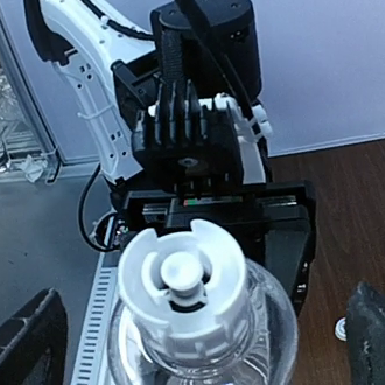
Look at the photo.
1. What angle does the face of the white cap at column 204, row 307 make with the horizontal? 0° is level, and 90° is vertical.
26°.
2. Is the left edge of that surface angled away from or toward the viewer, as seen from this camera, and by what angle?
Away from the viewer by 3°.
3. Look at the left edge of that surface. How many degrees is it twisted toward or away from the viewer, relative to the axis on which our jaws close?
Away from the viewer by 2°.
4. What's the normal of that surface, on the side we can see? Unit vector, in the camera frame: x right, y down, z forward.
(-0.08, -0.34, -0.94)
